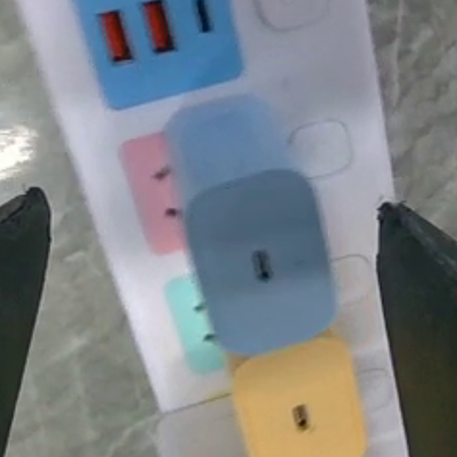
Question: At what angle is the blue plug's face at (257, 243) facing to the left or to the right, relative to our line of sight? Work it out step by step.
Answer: Normal (right, down, forward): x=0.14, y=0.46, z=-0.88
Result: to the right by 12 deg

